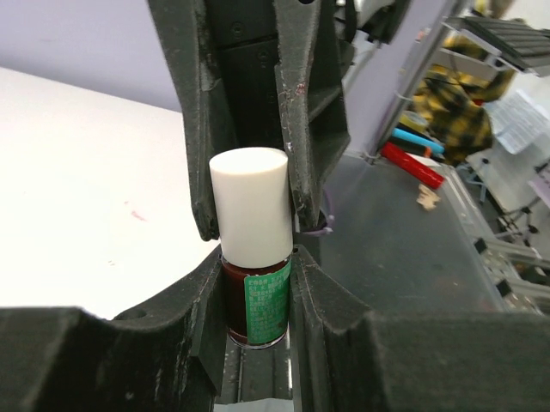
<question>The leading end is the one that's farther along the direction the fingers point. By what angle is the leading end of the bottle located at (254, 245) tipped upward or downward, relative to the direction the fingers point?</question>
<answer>61° upward.</answer>
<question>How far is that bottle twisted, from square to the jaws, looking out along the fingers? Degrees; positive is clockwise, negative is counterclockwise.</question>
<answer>2</answer>
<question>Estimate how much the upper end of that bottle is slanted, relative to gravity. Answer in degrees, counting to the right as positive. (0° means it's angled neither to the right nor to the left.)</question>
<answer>-20</answer>
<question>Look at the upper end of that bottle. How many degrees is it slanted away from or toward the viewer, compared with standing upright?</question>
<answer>20° away from the viewer.</answer>
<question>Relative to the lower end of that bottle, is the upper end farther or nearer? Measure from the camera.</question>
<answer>Nearer.</answer>
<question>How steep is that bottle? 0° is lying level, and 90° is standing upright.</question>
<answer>63°.</answer>
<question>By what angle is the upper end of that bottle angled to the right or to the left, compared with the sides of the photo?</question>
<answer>0°.</answer>
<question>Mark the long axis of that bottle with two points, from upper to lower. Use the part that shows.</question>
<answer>(255, 148) and (254, 348)</answer>
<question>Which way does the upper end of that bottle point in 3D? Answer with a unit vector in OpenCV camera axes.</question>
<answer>(0.02, -0.94, -0.35)</answer>
